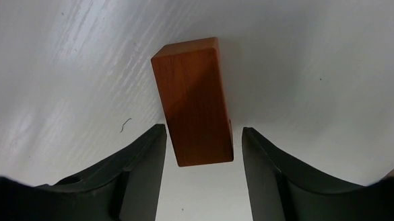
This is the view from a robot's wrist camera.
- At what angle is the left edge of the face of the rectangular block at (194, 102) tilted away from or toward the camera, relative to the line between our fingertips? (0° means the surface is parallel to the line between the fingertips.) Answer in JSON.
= {"direction": "away", "degrees": 6}
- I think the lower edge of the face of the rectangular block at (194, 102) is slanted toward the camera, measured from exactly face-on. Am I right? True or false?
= false
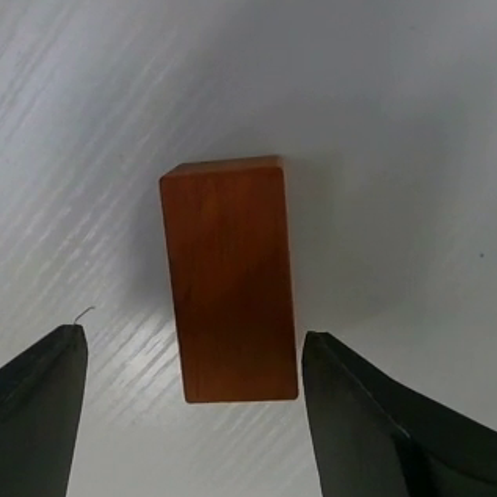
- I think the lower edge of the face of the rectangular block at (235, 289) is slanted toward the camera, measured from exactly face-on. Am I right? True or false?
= false
